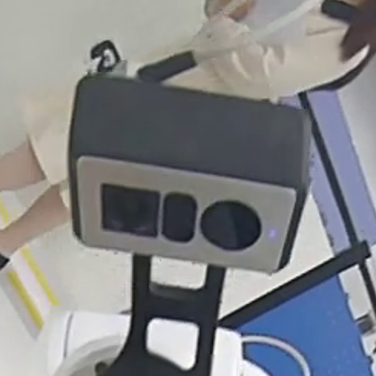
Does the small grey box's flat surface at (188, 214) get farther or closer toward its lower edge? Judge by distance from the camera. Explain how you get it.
Normal (right, down, forward): x=-0.09, y=0.66, z=-0.74
Result: farther
